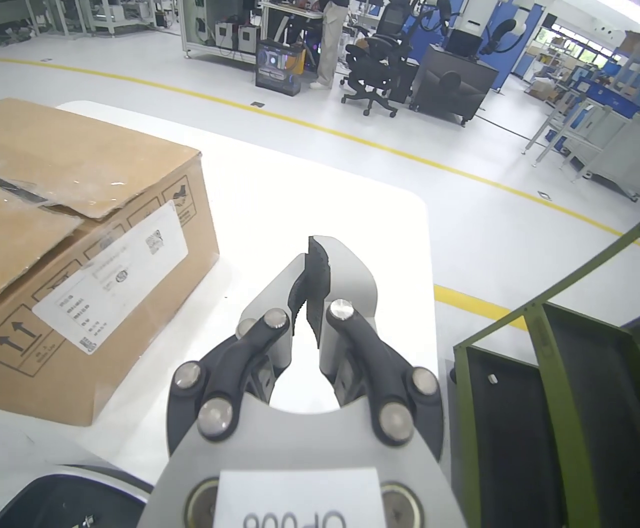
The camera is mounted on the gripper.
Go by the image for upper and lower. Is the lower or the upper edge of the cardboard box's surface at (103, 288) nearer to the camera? upper
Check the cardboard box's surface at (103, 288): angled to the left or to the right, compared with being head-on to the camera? right
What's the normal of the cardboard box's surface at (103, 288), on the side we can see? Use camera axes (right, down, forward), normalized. x=0.94, y=0.33, z=-0.07
